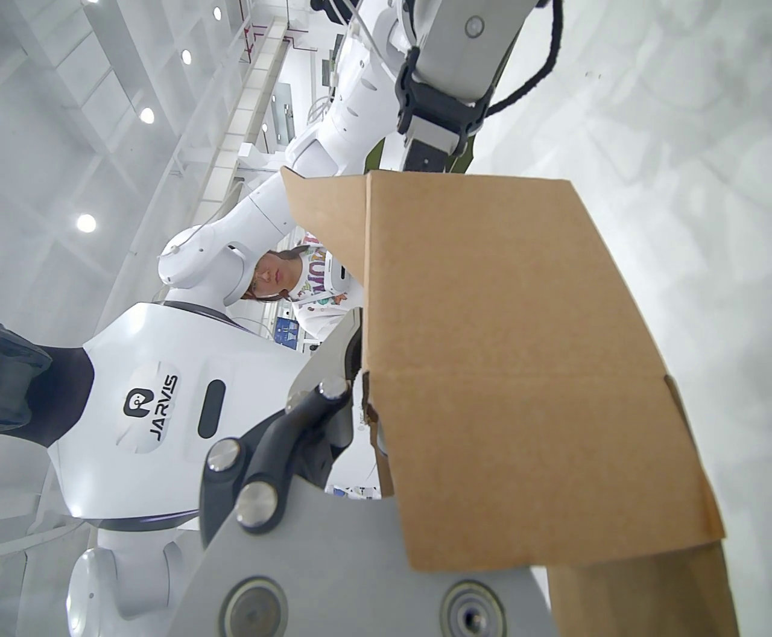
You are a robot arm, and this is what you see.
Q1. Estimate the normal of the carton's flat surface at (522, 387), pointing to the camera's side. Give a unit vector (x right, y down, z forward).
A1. [0.04, -0.48, -0.88]

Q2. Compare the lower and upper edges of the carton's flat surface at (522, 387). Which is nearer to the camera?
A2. lower

